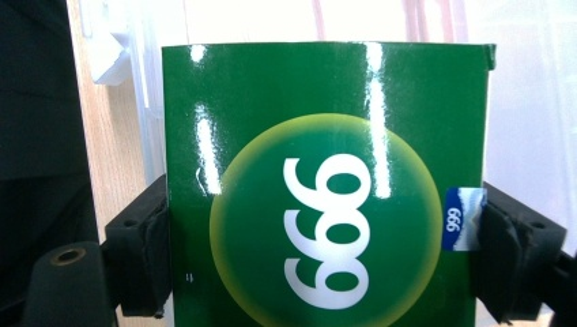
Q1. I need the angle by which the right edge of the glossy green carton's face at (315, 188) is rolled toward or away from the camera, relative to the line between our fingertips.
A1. 0°.

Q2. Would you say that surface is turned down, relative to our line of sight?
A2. Yes.

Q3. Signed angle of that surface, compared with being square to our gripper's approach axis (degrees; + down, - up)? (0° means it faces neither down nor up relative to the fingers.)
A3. -12

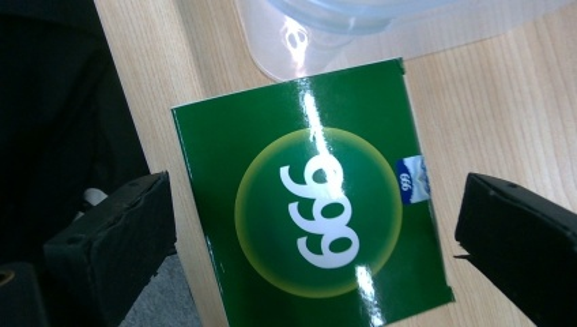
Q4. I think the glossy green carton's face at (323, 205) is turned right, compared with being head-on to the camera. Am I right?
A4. Yes.

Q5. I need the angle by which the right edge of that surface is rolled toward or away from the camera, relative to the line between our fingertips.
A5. Away by 5°.

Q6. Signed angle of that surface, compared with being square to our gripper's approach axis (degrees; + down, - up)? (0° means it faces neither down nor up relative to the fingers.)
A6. -18

